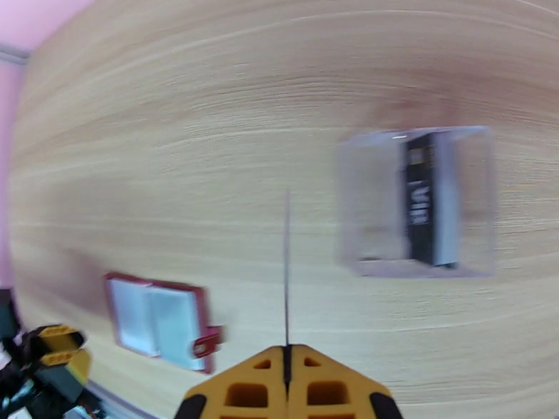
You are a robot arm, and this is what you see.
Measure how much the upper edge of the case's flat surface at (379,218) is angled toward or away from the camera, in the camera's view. 4 degrees toward the camera
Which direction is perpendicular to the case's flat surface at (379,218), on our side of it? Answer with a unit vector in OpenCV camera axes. x=-0.29, y=0.03, z=-0.96
